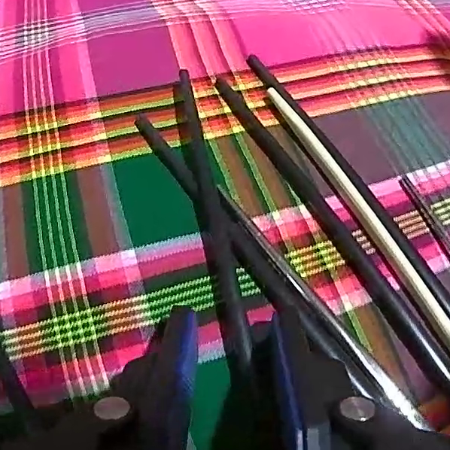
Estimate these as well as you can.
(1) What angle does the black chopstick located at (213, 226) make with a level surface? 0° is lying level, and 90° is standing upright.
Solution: 0 degrees
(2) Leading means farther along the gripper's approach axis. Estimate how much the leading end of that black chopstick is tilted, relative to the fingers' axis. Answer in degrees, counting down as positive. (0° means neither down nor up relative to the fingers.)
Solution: -43
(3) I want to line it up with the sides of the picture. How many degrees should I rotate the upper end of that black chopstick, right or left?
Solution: turn it right by 12 degrees
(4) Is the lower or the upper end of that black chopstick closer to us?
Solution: lower
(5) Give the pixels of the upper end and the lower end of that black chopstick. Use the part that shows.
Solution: (181, 69) and (246, 383)
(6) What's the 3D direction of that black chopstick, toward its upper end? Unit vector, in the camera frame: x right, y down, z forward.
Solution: (-0.19, -0.86, 0.48)
